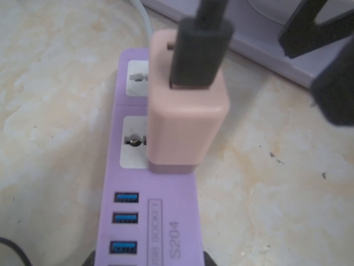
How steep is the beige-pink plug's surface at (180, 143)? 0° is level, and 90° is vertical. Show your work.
Normal (right, down, forward): [0.09, 0.77, -0.63]
Up: [0.20, -0.53, -0.83]
Result: 83°
